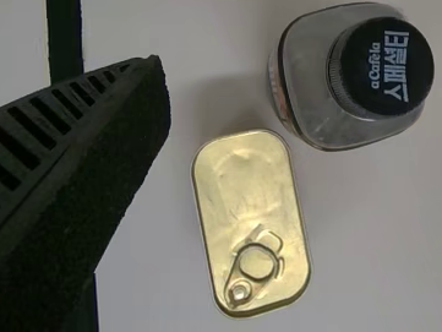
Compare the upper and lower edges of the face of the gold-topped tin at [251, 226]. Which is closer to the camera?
Upper.

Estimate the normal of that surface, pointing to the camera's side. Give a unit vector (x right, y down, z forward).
(-0.03, 0.14, -0.99)

